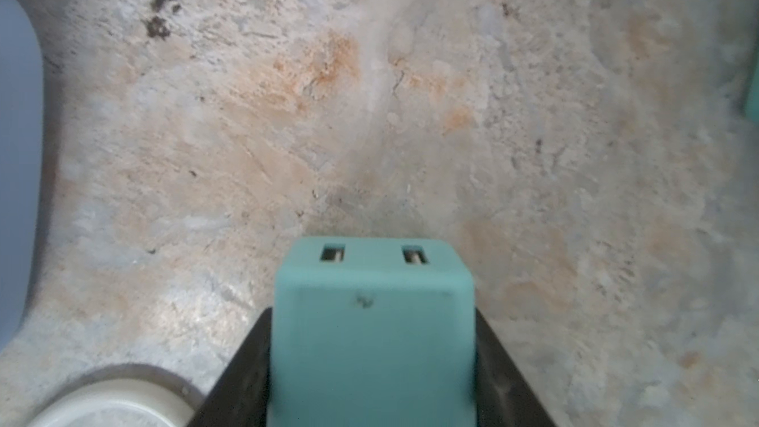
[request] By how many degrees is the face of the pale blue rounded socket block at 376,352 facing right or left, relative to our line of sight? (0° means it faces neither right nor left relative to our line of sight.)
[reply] 4° right
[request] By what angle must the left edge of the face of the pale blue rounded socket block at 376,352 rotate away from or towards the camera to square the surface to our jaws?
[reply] turn it 1° away from the camera
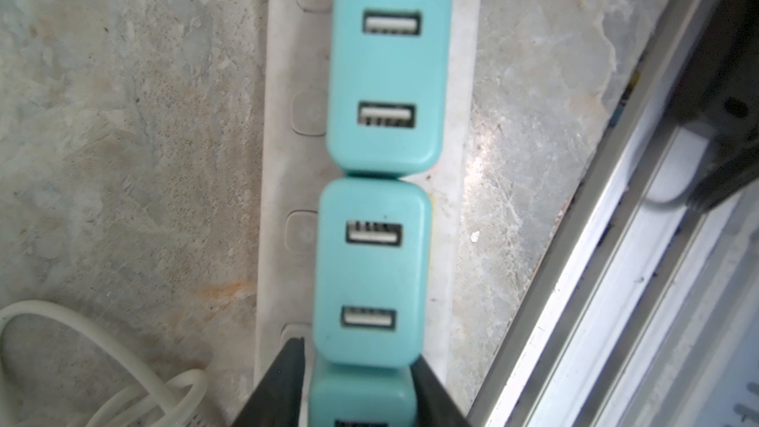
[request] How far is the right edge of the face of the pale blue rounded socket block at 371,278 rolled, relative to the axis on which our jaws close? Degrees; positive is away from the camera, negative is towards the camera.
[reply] -3
